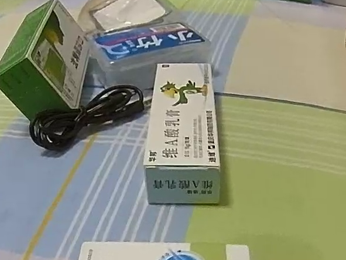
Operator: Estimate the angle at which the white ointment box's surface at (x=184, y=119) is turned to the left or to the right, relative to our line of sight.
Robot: Left by 1 degree
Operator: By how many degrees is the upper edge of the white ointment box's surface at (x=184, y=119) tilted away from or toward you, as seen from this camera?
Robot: Away by 58 degrees
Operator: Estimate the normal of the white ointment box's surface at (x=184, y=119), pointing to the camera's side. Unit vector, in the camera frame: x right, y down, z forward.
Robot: [-0.03, -0.84, -0.55]
